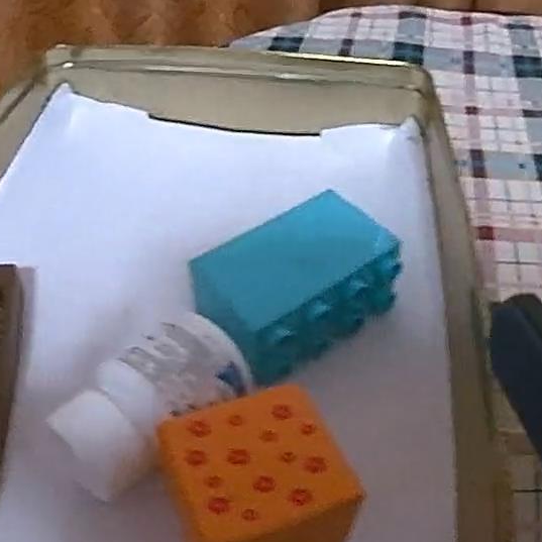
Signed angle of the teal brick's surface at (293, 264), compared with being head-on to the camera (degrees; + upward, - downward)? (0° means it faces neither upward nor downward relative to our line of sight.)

43

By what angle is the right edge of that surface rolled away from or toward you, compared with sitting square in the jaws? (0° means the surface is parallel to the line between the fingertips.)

4° toward

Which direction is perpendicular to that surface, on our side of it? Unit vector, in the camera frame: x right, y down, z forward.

x=-0.01, y=-0.68, z=-0.74

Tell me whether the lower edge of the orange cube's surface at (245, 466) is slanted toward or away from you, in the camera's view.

Toward

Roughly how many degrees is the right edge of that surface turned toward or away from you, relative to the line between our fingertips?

2° toward

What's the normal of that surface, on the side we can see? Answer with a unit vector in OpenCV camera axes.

x=0.02, y=-0.70, z=-0.71

